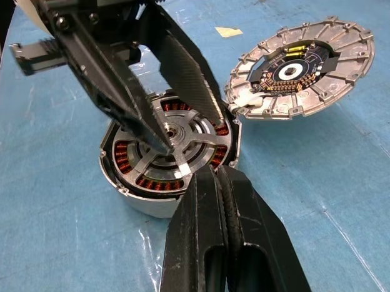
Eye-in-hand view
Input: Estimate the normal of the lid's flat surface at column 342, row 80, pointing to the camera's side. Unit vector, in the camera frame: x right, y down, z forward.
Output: [-0.52, -0.57, -0.64]
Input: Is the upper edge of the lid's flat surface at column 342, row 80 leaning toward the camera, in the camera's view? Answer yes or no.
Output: No
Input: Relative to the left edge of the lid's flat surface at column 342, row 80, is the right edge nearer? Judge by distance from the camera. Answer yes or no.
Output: Yes
